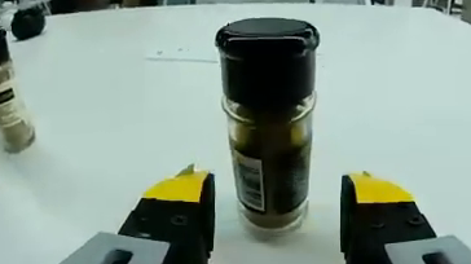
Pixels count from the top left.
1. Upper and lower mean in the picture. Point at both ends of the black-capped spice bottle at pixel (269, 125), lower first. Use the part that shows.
(276, 231) and (264, 18)
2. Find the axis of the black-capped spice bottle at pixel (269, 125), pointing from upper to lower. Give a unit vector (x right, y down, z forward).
x=0.10, y=0.82, z=0.57
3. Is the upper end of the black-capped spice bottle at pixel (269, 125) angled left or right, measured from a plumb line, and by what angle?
2 degrees left
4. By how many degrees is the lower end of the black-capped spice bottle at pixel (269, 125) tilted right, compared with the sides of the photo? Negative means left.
3
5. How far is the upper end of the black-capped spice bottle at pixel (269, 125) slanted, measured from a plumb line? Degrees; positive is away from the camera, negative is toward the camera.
0
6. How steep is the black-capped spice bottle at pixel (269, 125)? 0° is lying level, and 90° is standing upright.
88 degrees
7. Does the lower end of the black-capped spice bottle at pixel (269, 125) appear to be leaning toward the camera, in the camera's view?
no
